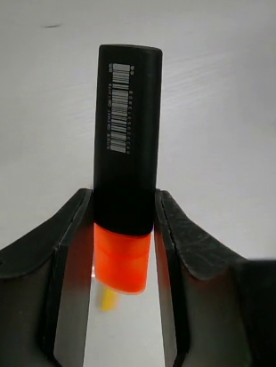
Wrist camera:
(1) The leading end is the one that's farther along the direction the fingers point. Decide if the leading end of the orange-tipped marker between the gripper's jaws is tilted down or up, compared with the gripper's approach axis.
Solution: Up.
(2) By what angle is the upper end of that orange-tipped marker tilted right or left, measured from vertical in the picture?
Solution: 4° right.
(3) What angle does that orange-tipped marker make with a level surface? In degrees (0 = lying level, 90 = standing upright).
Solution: 25°.
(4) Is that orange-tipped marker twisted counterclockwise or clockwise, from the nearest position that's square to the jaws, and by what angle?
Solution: 5° clockwise.
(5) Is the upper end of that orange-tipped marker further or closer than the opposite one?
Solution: Closer.
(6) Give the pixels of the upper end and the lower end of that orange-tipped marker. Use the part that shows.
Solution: (133, 45) and (118, 293)
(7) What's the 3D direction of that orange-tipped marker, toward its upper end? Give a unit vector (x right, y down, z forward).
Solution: (0.07, -0.92, -0.38)
